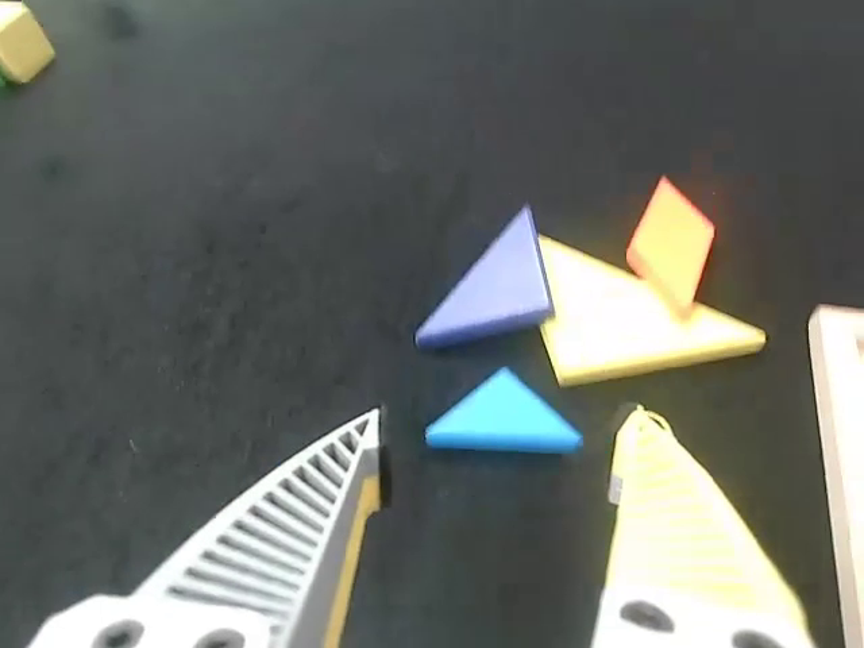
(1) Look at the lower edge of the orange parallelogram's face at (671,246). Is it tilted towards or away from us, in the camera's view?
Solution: towards us
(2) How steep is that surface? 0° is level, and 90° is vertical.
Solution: 7°
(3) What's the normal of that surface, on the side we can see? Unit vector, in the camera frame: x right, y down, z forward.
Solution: [-0.02, -0.66, -0.75]
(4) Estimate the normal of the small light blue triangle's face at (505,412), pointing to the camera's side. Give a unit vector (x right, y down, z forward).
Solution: [-0.07, -0.52, -0.85]
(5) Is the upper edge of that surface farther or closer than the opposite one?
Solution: farther
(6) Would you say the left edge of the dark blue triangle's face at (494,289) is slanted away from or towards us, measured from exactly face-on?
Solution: away from us
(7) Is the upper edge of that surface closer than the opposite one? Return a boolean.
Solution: false
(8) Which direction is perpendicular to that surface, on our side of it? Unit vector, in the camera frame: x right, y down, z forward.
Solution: [-0.24, -0.48, -0.84]
